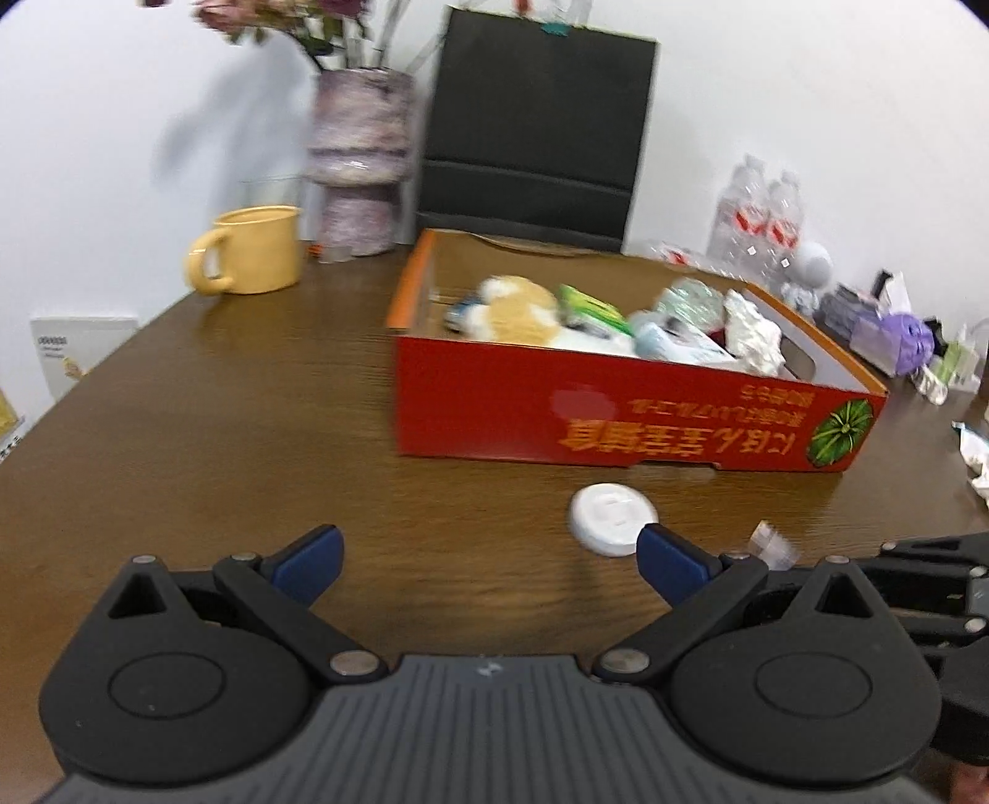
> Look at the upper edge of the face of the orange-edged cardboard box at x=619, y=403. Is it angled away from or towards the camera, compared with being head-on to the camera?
Towards the camera
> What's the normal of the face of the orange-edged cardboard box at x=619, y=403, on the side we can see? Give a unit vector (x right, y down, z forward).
(0.05, 0.59, -0.80)
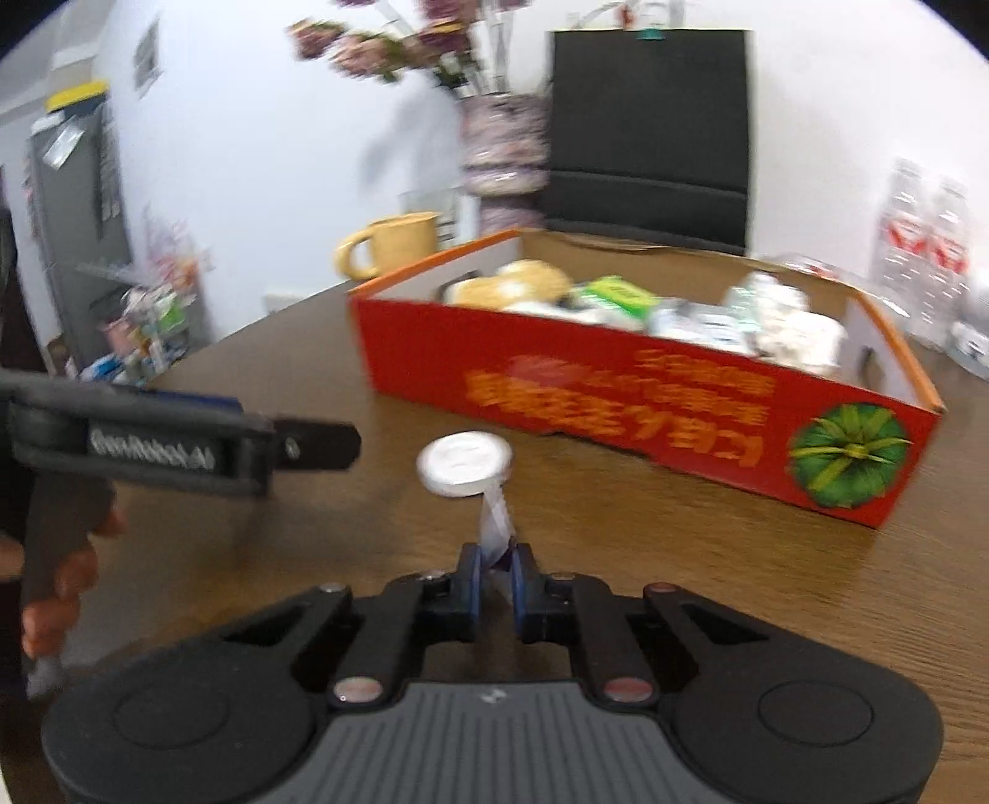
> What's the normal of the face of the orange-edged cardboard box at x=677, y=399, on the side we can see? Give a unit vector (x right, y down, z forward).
(-0.49, 0.51, -0.71)
